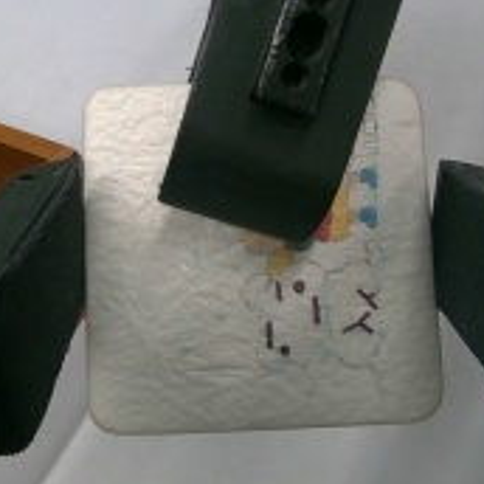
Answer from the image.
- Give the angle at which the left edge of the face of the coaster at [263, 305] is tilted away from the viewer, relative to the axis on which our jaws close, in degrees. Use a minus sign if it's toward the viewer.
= 1
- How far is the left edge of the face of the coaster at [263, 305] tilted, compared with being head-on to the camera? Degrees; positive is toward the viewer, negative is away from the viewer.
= 3
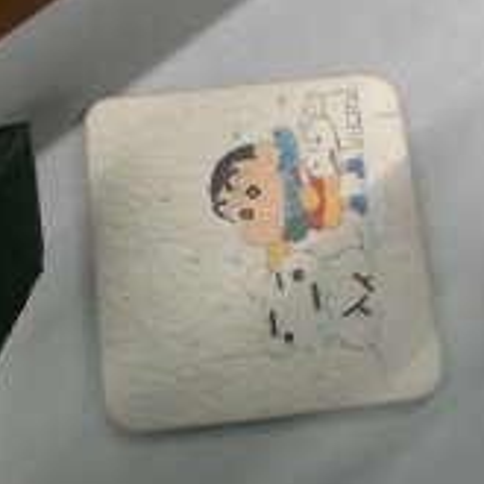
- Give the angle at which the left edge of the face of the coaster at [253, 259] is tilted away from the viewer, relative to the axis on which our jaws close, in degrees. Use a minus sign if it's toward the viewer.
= -1
